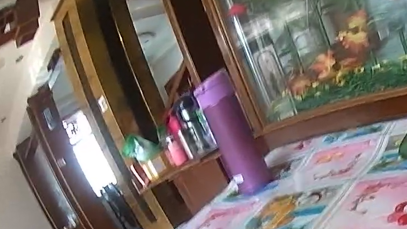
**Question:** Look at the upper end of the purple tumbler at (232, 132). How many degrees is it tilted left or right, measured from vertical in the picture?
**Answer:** Left by 22 deg.

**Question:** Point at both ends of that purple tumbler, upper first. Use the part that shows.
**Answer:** (209, 75) and (257, 190)

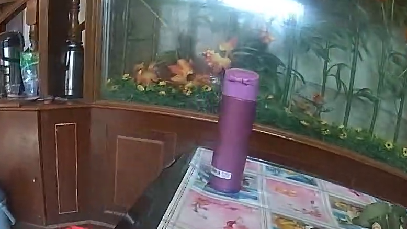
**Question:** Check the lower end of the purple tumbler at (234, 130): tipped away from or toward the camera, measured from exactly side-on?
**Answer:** Away.

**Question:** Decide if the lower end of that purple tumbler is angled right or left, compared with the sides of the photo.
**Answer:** Left.

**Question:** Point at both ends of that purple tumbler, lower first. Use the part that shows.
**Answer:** (221, 192) and (244, 69)

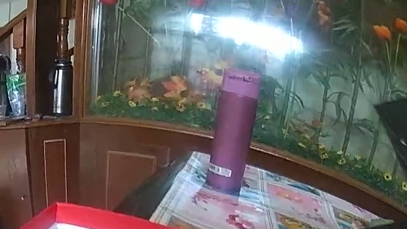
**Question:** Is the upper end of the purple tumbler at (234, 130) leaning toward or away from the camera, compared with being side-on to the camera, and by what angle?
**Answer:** Toward by 5 deg.

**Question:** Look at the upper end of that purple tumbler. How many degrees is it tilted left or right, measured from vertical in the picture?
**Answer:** Right by 10 deg.

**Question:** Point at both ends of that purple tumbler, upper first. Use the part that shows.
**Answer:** (244, 69) and (222, 191)

